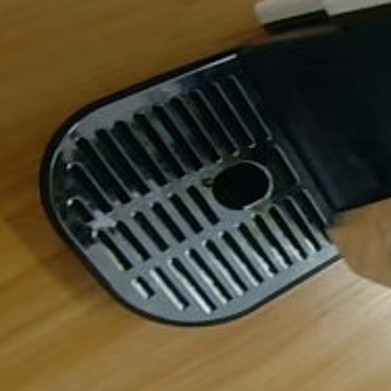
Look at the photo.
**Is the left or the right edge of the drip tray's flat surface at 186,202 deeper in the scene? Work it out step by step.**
Normal (right, down, forward): [0.22, 0.12, -0.97]
Result: Right

